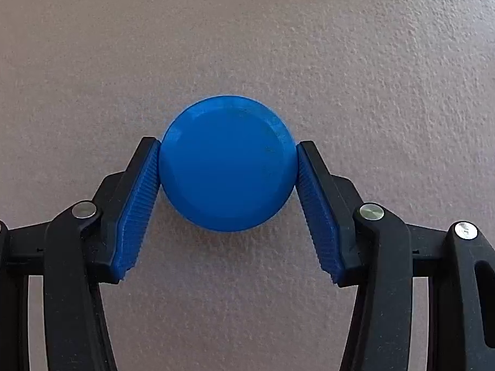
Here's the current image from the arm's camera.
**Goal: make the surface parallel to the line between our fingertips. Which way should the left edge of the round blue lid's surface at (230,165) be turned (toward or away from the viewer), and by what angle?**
0°

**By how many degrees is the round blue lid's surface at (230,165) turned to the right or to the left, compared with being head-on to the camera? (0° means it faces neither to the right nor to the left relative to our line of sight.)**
to the right by 1°

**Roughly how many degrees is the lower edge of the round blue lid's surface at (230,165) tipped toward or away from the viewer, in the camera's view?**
away from the viewer by 1°

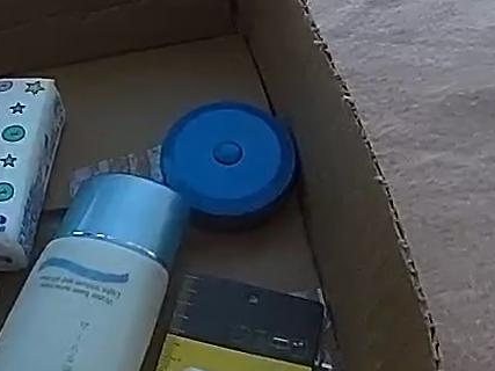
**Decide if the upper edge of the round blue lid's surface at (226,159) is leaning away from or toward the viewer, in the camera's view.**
away from the viewer

